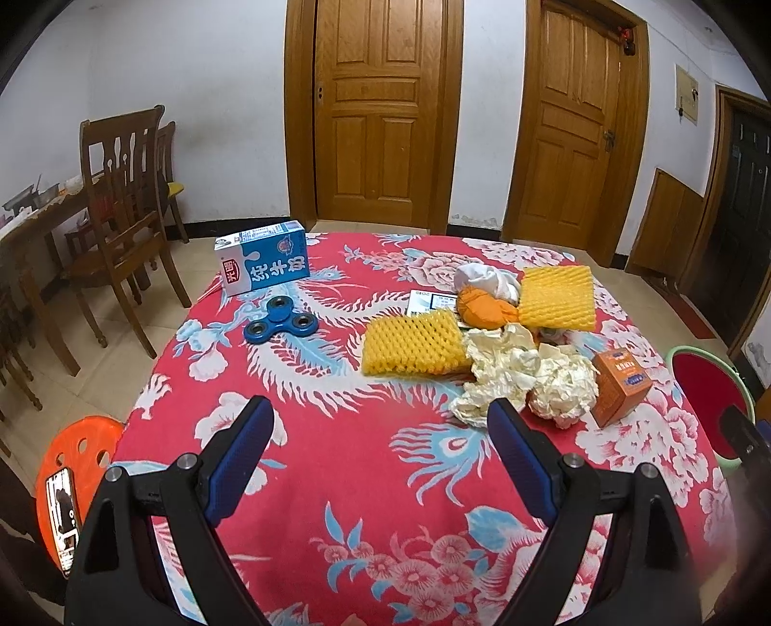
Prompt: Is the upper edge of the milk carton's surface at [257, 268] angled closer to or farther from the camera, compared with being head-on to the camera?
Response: Closer.

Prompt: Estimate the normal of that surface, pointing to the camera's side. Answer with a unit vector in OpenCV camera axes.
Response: [0.46, 0.55, -0.70]

